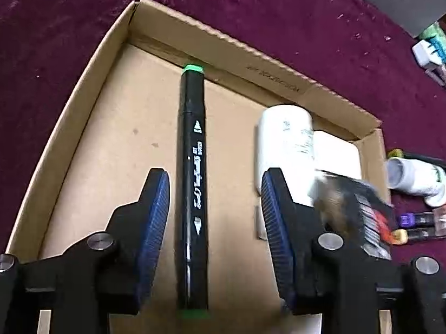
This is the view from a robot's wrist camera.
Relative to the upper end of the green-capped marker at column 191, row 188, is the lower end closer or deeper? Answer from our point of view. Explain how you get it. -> Ends: lower column 191, row 311; upper column 193, row 64
Axis, upper to lower (right, down, forward): (0.03, 0.94, -0.34)
Result: closer
